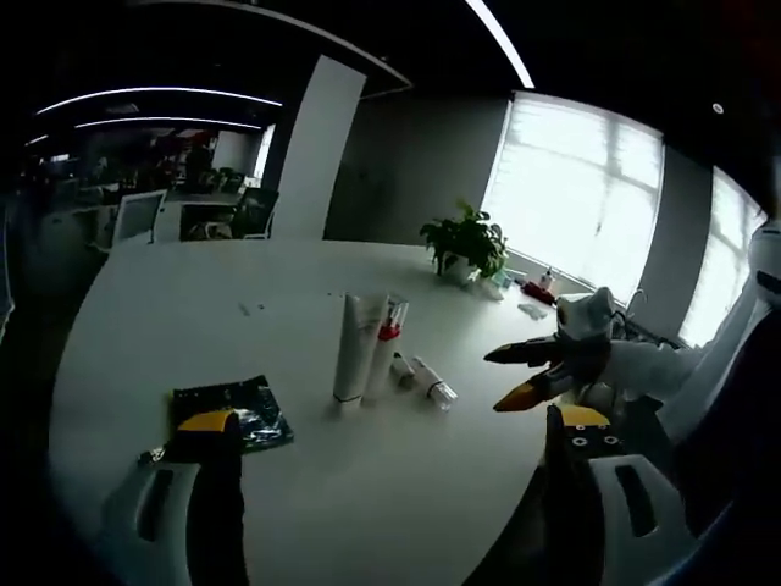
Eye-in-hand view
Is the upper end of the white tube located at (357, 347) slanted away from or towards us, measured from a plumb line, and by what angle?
away from us by 3 degrees
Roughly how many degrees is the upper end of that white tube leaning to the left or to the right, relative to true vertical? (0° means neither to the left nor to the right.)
to the left by 1 degree
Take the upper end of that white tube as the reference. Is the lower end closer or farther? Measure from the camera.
farther
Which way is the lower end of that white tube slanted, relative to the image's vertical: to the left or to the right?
to the left
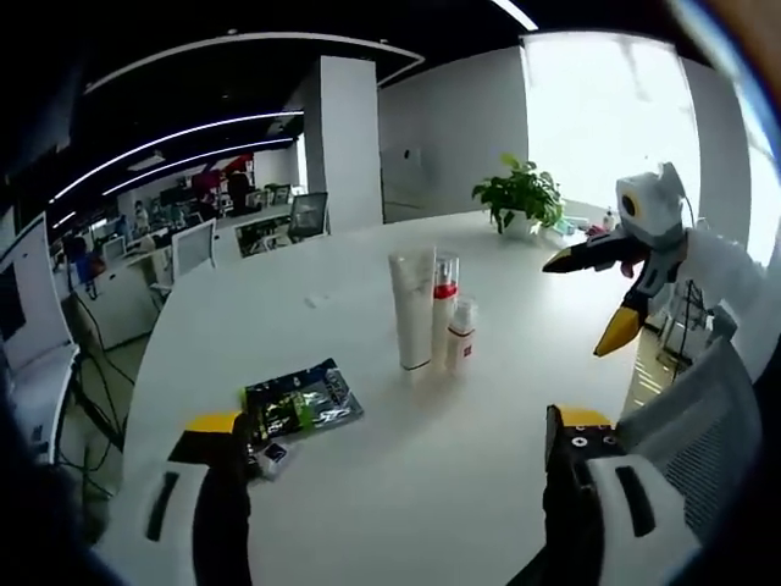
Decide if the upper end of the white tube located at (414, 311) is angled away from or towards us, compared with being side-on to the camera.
towards us
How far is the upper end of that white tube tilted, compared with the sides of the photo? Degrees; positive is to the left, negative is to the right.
2
